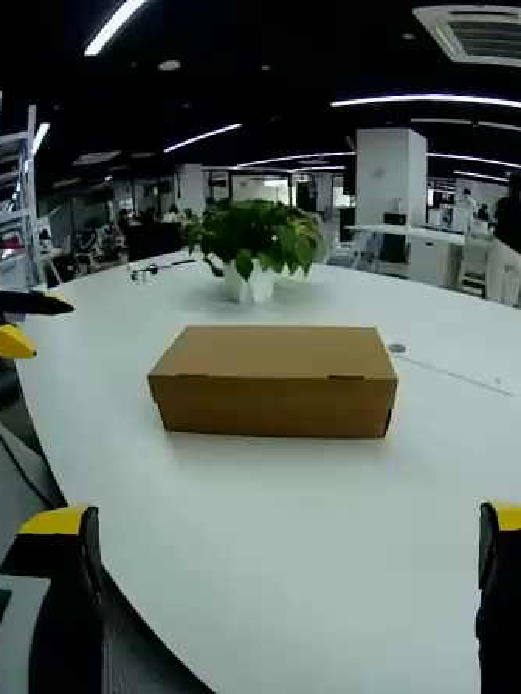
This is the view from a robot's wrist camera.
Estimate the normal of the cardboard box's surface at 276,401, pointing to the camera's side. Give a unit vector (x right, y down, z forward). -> [-0.14, 0.47, -0.87]
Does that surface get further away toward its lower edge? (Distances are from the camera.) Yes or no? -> Yes
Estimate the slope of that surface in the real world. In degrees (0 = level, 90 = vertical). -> 88°
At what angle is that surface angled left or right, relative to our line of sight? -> Left by 7°
